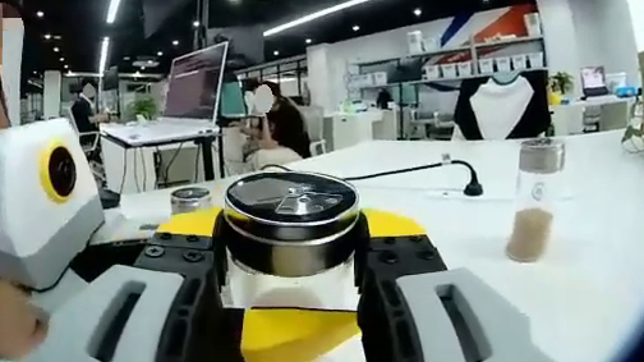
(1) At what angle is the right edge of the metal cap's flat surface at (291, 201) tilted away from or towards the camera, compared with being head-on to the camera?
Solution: away from the camera by 2°
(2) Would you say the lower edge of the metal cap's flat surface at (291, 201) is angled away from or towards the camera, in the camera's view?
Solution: towards the camera
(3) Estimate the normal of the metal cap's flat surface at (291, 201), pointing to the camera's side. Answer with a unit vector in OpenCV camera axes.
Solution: (0.05, -0.91, -0.42)
